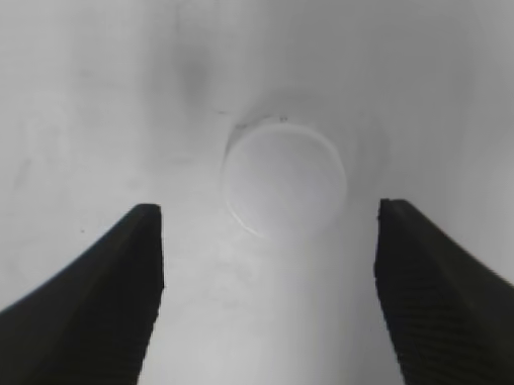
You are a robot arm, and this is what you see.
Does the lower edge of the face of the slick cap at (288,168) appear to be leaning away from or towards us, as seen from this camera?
Away
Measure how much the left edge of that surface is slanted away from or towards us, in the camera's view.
Away by 1 degree
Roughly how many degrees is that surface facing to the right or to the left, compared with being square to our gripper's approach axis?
Left by 4 degrees
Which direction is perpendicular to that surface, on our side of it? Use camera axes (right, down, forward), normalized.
x=-0.08, y=0.38, z=-0.92
